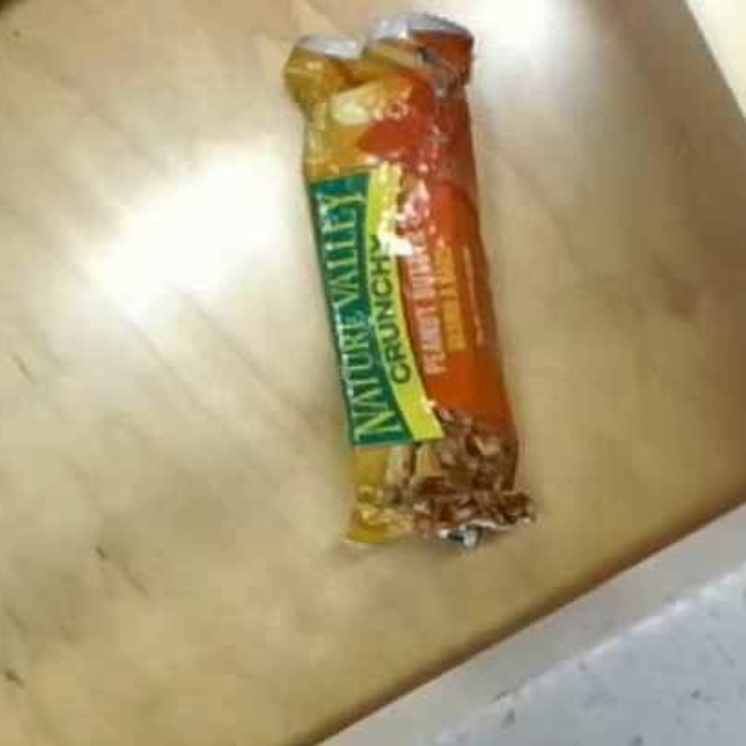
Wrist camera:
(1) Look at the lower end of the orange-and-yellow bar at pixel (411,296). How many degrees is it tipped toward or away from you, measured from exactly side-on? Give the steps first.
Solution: Ends: lower (447,547); upper (371,20)
Axis, upper to lower (right, down, forward): [0.15, 0.99, 0.06]
Result: 1 degree away.
